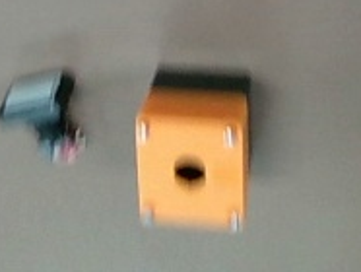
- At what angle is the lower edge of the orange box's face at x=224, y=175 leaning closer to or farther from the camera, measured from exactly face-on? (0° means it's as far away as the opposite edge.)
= 38° farther.
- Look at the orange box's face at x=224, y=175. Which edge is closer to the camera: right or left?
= Right.
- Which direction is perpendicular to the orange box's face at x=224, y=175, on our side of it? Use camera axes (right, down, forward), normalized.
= (-0.18, 0.57, -0.80)
